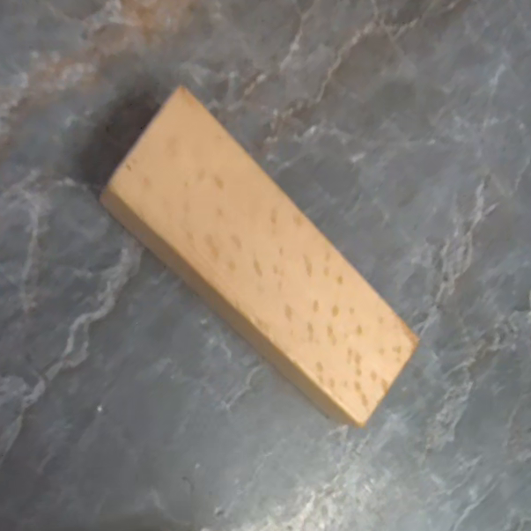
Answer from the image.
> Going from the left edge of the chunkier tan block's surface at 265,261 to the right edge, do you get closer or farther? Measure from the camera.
farther
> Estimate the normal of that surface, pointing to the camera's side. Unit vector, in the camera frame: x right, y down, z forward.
[0.40, -0.12, -0.91]
